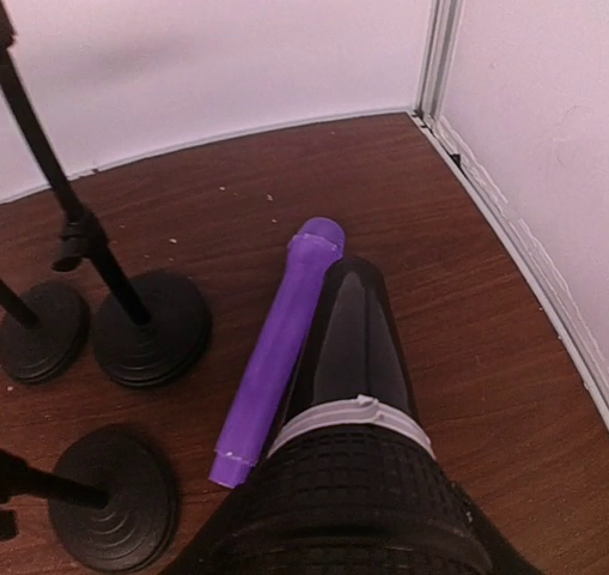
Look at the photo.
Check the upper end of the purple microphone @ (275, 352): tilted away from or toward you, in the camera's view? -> Away from me
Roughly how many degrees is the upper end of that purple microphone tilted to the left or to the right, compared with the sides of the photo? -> 21° to the right
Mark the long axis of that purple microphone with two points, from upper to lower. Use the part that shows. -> (327, 218) and (225, 486)
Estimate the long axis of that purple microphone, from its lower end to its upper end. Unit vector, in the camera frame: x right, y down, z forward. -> [0.32, -0.83, 0.46]
